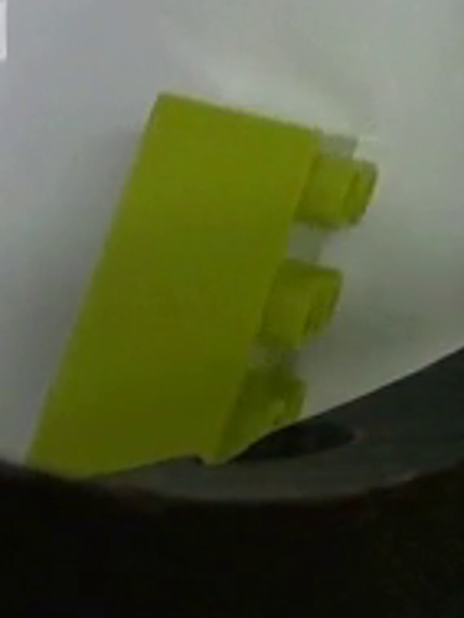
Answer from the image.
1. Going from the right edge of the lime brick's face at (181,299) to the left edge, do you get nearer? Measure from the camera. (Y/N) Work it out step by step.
Normal (right, down, forward): (-0.22, 0.08, -0.97)
Result: N
